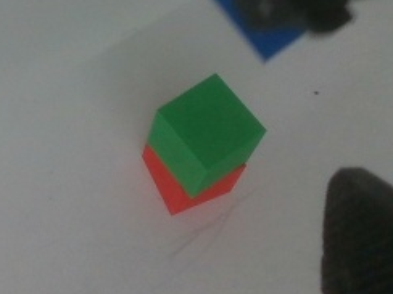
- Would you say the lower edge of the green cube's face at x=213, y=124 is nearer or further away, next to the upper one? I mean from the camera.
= nearer
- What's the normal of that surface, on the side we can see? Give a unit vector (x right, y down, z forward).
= [0.07, -0.32, -0.95]
